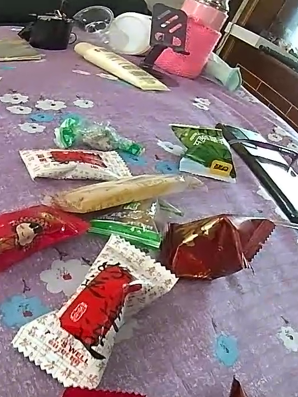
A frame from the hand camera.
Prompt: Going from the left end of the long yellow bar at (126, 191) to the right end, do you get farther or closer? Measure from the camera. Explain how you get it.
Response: Ends: right (202, 180); left (50, 208)
Axis, left to right (right, down, forward): [0.82, -0.17, 0.55]
Result: Farther

